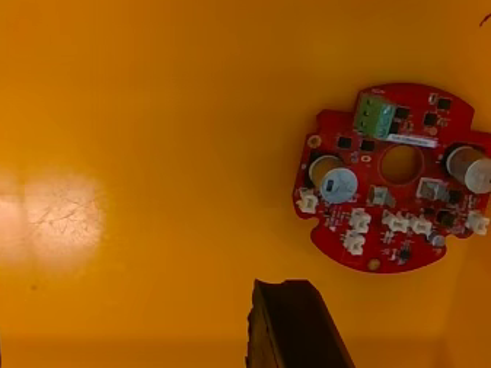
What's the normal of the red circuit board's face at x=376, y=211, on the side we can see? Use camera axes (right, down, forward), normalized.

(0.23, 0.39, -0.89)

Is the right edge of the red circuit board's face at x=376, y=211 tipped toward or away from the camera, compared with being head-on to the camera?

Away.

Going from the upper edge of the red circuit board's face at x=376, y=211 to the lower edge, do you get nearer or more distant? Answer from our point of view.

More distant.

